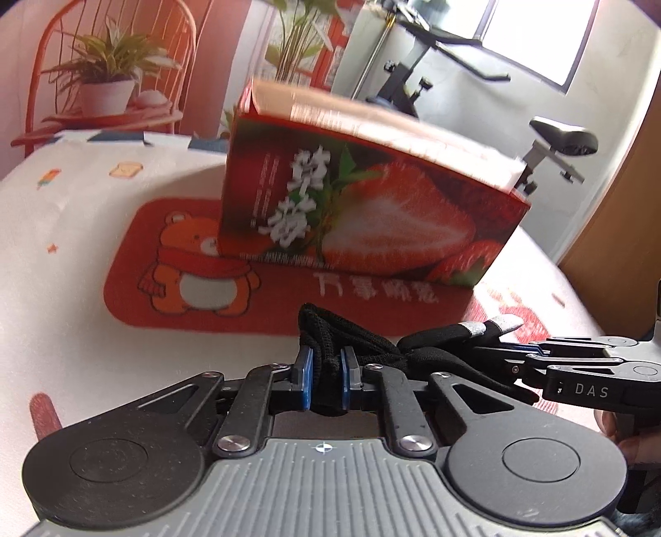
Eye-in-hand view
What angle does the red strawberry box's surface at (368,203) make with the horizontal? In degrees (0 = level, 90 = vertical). 90 deg.
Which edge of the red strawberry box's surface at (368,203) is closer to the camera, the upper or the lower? Upper.
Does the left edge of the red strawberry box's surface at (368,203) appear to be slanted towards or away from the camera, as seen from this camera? Towards.
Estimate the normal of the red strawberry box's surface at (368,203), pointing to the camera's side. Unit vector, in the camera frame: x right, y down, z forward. [0.18, 0.66, -0.73]
